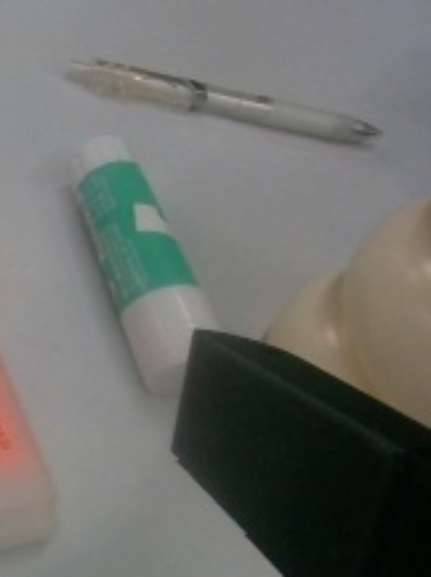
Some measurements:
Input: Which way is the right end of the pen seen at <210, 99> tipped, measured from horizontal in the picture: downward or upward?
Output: Downward
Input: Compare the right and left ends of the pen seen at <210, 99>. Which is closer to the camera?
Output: The left end
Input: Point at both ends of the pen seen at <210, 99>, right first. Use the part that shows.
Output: <377, 136> and <71, 68>
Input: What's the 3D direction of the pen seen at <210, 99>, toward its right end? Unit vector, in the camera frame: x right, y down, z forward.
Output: x=0.84, y=0.23, z=0.49
